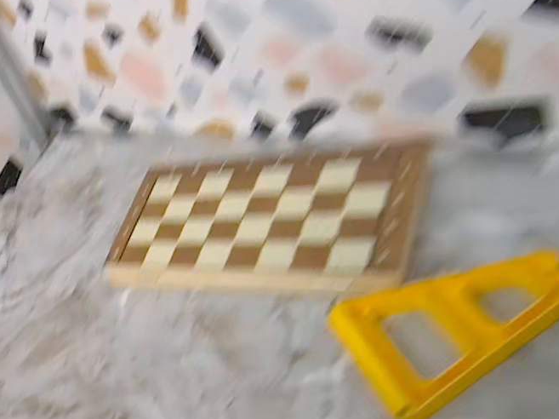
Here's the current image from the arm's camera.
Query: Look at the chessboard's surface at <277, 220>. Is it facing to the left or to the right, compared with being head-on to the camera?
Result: Left.
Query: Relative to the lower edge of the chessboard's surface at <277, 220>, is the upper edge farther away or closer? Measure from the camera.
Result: Farther away.
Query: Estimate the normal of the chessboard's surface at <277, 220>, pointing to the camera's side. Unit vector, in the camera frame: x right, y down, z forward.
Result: x=-0.23, y=-0.69, z=-0.69
